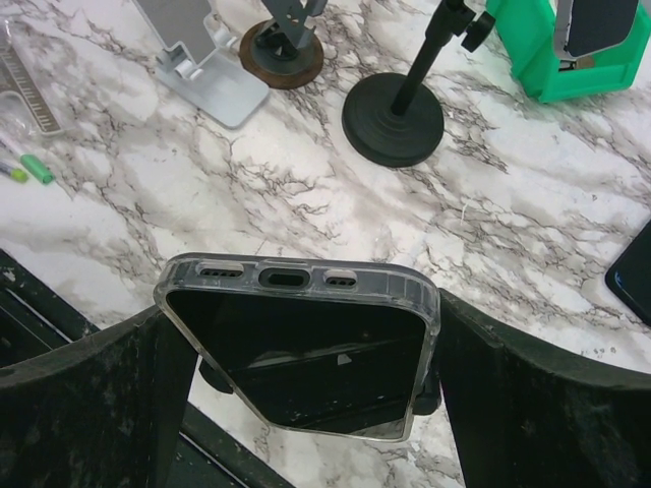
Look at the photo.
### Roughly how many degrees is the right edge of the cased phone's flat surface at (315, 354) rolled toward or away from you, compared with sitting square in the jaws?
Toward by 7°

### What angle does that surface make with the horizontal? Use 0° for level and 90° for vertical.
68°

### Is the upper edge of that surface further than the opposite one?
Nope

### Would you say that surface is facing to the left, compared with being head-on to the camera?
Yep

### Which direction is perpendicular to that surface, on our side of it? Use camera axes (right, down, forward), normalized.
[-0.13, 0.75, -0.65]

